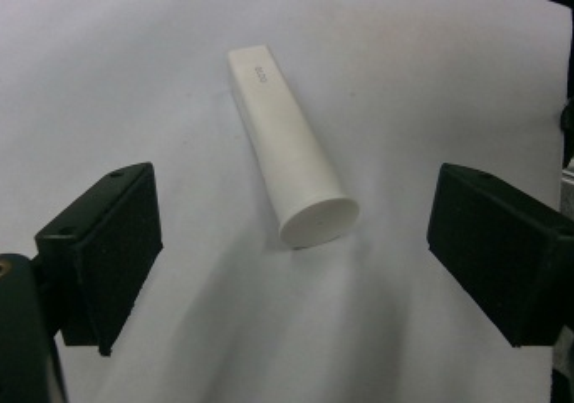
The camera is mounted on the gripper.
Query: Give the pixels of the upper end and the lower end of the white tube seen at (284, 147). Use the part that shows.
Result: (242, 45) and (324, 243)
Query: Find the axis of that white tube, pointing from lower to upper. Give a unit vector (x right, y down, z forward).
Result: [-0.30, -0.80, 0.52]
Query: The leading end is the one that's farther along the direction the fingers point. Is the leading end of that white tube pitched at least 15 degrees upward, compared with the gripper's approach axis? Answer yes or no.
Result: yes
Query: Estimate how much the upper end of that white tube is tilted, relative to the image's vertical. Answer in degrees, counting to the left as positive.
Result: 22
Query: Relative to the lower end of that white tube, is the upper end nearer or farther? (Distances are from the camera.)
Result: farther
